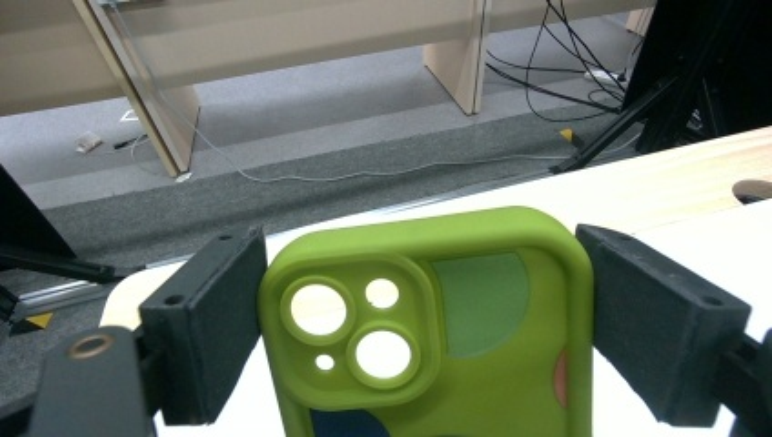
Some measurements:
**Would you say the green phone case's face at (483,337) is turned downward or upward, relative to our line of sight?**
Down

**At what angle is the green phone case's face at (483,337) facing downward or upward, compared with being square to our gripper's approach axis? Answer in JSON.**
{"direction": "up", "degrees": 7}

